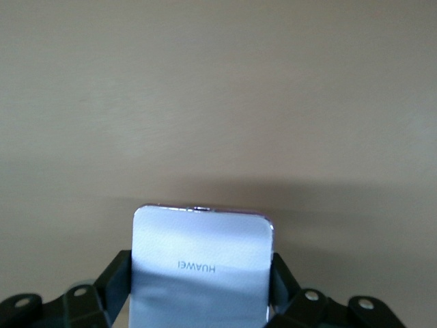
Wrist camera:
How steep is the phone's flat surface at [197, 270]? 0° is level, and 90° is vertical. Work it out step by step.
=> Normal (right, down, forward): [-0.15, -0.07, -0.99]
Up: [-0.03, 0.03, -1.00]
Result: 9°.
